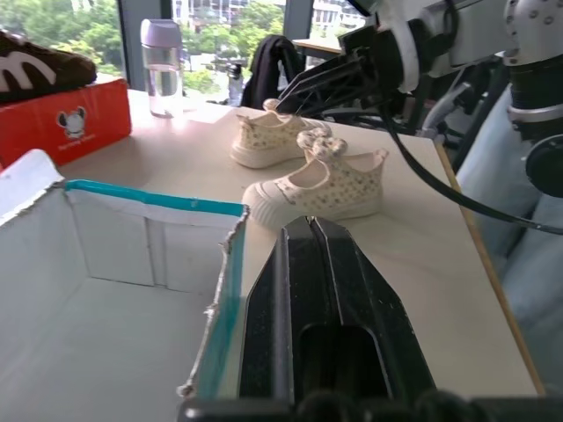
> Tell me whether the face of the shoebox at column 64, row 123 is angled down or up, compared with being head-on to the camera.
down
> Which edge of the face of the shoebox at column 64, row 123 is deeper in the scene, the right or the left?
right
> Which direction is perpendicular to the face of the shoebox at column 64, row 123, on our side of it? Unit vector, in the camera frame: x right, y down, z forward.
[0.92, 0.27, -0.29]
